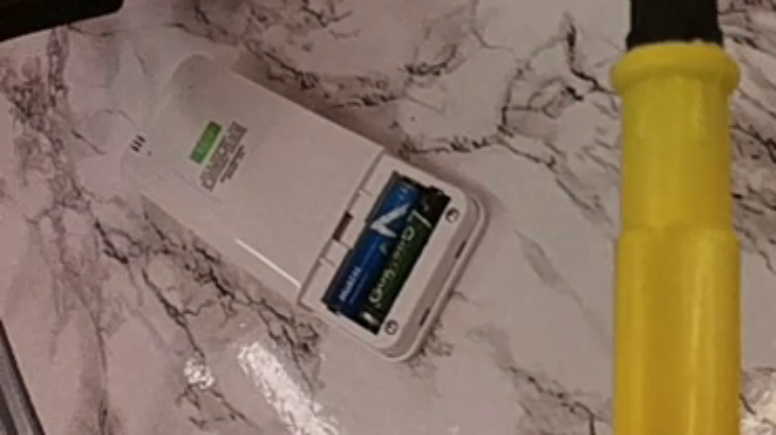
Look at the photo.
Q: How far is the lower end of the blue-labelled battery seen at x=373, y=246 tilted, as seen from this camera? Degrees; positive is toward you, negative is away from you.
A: 3
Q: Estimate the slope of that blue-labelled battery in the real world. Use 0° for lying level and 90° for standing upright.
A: 0°
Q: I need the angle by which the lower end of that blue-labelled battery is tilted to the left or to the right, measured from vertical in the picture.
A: 29° left
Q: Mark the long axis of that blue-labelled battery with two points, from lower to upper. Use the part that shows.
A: x=337, y=312 and x=410, y=180
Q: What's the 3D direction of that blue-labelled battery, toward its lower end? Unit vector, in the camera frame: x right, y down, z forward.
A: (-0.50, 0.86, -0.10)
